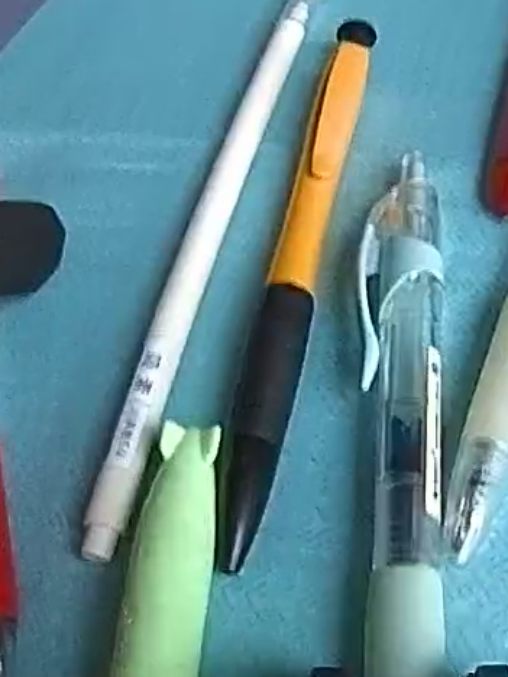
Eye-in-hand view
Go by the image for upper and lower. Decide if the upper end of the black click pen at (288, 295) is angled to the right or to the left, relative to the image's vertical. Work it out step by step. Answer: Ends: upper (359, 20); lower (228, 573)
Result: Right.
